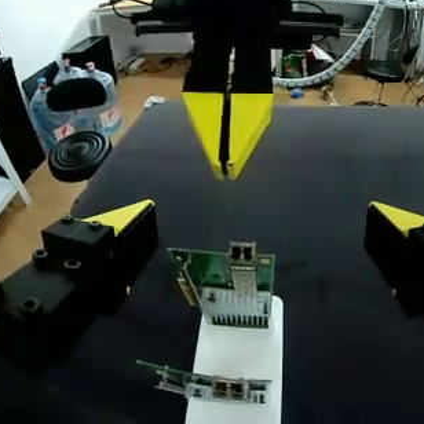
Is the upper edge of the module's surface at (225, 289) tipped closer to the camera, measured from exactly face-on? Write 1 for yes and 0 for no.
1
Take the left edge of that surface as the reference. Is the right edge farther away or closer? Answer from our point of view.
Closer
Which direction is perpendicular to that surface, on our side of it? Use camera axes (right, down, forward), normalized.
(-0.17, 0.69, -0.70)
